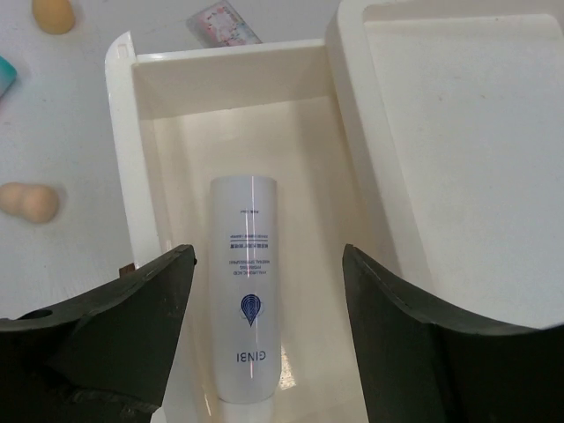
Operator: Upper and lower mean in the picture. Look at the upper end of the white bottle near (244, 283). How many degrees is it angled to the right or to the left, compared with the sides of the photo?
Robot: left by 3 degrees
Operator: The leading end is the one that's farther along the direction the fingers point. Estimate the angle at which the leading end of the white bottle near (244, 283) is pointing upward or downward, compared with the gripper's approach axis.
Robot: up by 32 degrees
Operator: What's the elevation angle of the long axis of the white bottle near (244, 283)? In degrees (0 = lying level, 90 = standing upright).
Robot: 3 degrees
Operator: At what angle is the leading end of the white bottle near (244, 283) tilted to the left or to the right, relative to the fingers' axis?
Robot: left by 5 degrees
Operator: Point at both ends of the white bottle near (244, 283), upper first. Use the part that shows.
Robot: (238, 175) and (251, 402)
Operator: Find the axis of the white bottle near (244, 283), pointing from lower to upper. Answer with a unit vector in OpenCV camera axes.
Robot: [-0.07, -0.99, 0.14]
